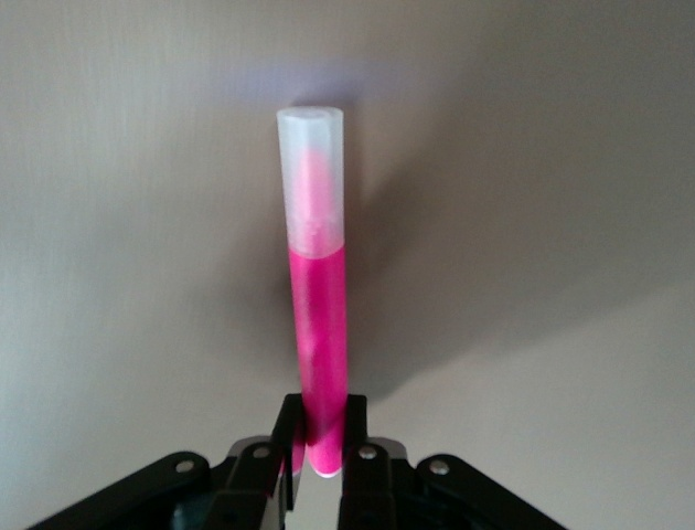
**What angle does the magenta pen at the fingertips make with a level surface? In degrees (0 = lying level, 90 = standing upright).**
8 degrees

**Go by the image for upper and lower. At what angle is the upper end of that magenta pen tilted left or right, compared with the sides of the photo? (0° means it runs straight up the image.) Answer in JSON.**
{"direction": "left", "degrees": 3}

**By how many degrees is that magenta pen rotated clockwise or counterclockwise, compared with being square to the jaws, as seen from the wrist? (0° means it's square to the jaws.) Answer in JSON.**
{"direction": "counterclockwise", "degrees": 1}

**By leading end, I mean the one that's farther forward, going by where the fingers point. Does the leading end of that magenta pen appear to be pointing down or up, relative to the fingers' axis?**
down

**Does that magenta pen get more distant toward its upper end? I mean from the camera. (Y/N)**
N

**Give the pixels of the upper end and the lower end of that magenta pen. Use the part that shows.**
column 308, row 107 and column 330, row 476

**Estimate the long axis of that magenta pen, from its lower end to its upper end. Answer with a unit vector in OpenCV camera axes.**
[-0.03, -0.91, -0.42]

